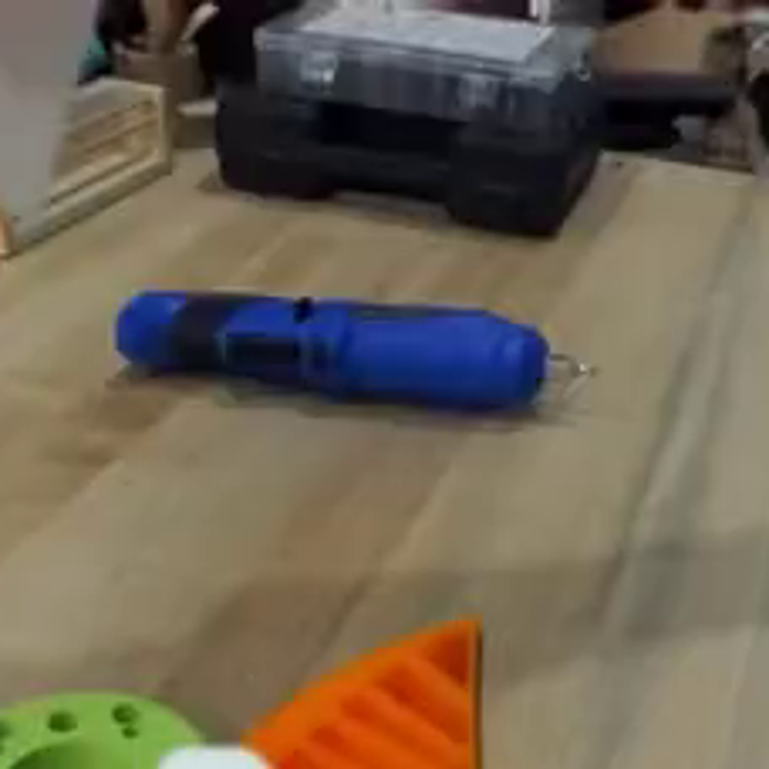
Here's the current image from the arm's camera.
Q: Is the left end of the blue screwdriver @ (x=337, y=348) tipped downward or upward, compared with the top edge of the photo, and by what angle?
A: up by 7 degrees
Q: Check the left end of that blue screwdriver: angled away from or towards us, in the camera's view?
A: away
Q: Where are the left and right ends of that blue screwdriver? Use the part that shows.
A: (x=116, y=321) and (x=549, y=374)
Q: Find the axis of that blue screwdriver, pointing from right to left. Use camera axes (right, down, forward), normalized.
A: (-0.97, -0.11, 0.21)
